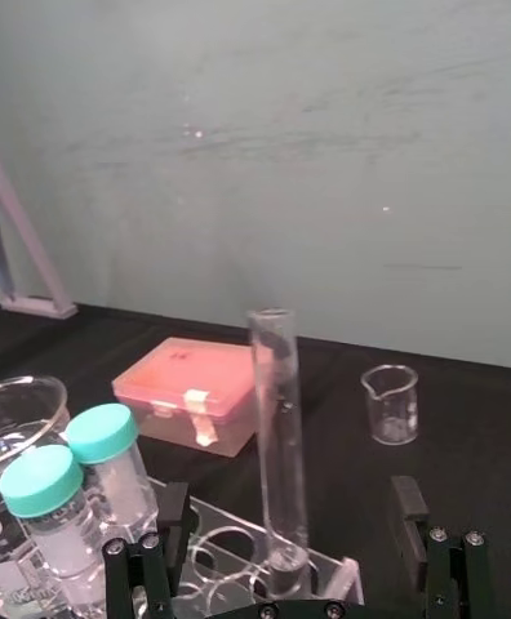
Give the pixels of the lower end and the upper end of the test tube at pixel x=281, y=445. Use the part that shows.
x=291, y=598 and x=272, y=309
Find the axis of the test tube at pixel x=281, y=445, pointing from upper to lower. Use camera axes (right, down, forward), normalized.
[0.07, 0.98, 0.17]
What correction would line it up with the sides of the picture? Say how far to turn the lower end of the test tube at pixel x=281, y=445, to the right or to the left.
Turn it 4° left.
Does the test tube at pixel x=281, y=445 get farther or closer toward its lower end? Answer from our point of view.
Farther.
